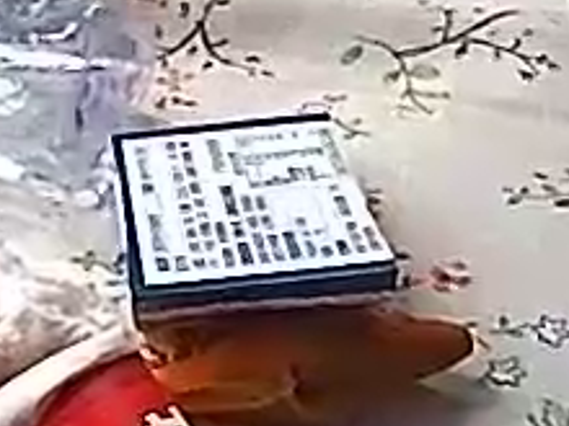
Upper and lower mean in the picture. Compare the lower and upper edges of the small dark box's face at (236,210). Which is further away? Upper
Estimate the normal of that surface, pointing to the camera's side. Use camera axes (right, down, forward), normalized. (-0.03, -0.90, -0.43)
